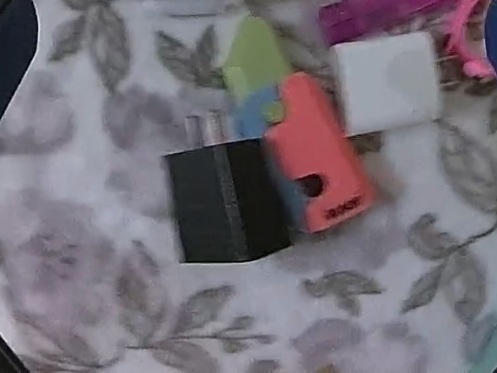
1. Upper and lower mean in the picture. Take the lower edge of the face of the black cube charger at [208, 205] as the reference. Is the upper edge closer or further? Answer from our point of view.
closer
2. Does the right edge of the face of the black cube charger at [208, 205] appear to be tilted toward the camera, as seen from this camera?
yes
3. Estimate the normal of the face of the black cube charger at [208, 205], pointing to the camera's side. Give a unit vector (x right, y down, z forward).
x=-0.60, y=0.18, z=-0.78
